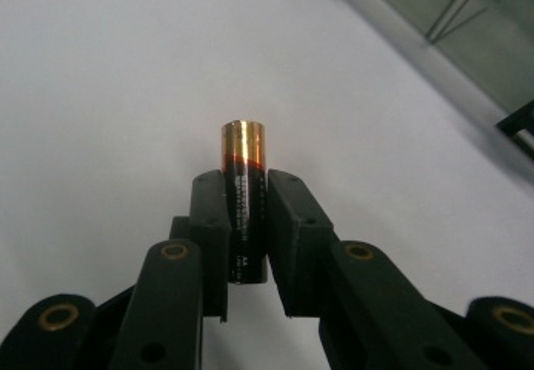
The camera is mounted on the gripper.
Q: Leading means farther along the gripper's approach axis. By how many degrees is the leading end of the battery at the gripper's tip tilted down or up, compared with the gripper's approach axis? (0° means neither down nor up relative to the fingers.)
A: up by 62 deg
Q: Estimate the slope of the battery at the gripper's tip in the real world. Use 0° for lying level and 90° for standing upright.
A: 6 deg
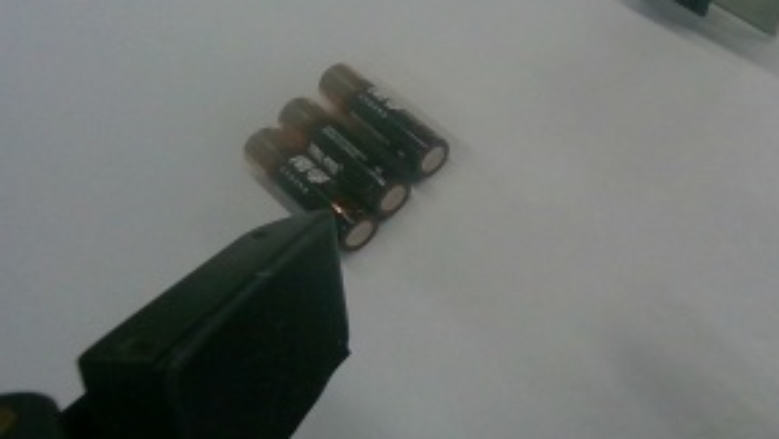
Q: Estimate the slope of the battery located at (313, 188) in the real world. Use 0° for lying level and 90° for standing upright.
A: 2 deg
